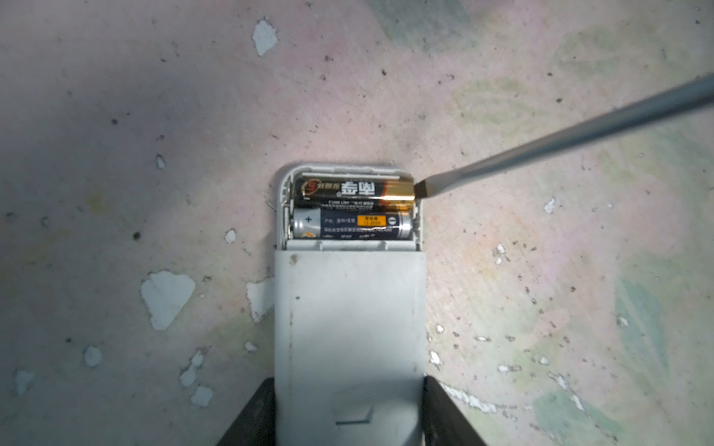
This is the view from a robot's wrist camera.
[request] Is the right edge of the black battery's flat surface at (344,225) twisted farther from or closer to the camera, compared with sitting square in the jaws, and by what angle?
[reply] farther from the camera by 4°
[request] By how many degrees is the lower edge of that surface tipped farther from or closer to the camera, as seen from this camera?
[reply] closer to the camera by 5°
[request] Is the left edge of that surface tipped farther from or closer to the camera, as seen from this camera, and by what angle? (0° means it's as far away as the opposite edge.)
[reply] closer to the camera by 4°
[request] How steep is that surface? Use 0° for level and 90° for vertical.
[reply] 3°
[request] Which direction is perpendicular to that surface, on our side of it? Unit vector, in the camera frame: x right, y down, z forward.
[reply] x=0.12, y=-0.10, z=-0.99
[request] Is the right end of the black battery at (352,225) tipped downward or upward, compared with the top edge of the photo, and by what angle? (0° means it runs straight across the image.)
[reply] downward by 2°
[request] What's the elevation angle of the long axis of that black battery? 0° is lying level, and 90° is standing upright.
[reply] 2°
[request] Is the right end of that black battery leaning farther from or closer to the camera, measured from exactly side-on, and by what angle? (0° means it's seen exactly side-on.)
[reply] farther from the camera by 6°
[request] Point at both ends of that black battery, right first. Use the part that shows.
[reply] (411,227) and (292,223)
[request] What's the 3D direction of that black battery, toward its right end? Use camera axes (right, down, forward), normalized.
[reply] x=0.99, y=0.03, z=0.12
